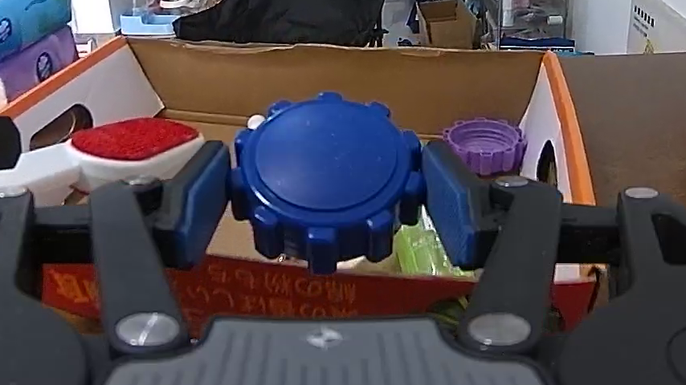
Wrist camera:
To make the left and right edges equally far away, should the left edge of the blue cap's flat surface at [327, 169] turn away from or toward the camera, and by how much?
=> turn it 1° toward the camera
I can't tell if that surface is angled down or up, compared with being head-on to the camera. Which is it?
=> up
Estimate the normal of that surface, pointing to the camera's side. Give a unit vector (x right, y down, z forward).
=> x=0.01, y=-0.56, z=-0.83
